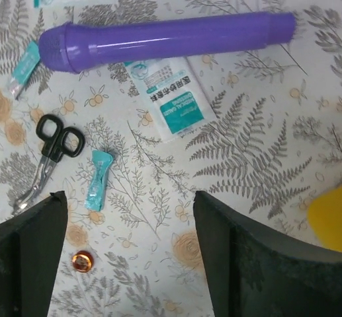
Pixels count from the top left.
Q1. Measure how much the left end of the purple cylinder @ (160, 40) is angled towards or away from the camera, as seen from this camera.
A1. Away by 6°

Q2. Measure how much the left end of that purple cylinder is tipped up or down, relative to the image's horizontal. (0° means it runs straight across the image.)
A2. Down by 6°

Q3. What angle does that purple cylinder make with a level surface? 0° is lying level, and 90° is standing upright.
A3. 4°

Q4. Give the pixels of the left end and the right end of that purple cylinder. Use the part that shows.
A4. (39, 53) and (295, 26)

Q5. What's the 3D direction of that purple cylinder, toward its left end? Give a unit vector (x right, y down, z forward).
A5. x=-1.00, y=0.02, z=0.07

